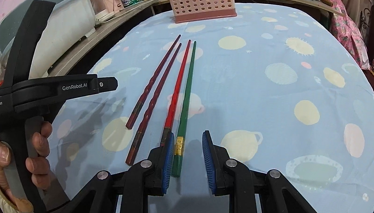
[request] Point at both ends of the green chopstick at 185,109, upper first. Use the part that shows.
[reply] 195,41 and 175,177
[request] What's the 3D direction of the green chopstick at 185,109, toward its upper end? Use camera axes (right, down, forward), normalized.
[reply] (0.11, -0.78, 0.62)
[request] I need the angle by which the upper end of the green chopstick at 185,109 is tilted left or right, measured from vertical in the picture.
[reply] 8° right.
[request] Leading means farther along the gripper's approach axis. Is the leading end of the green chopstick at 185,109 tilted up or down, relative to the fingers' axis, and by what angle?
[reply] 34° up.
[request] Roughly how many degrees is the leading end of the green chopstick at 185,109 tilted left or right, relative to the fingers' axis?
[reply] 7° right.
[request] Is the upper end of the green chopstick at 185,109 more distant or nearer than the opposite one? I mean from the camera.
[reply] More distant.
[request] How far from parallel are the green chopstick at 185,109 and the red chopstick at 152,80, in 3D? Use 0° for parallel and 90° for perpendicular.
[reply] 8°.
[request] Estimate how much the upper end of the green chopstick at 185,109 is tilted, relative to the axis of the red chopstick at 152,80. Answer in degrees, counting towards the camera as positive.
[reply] -4
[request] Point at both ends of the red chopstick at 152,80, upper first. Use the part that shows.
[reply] 180,34 and 128,128
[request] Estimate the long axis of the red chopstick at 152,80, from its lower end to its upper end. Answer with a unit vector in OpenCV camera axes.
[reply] (0.23, -0.79, 0.57)
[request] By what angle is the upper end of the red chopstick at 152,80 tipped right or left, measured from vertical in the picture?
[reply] 29° right.
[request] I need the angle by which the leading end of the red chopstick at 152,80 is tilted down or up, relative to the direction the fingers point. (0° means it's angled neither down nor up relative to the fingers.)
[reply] 37° up.
